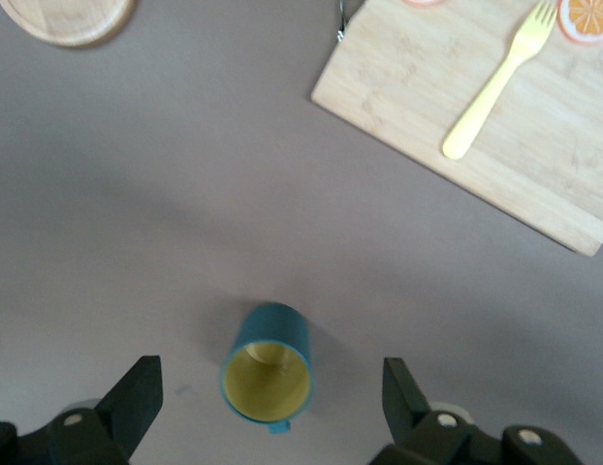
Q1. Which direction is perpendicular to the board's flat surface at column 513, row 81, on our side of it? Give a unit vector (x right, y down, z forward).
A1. [0.00, 0.20, -0.98]

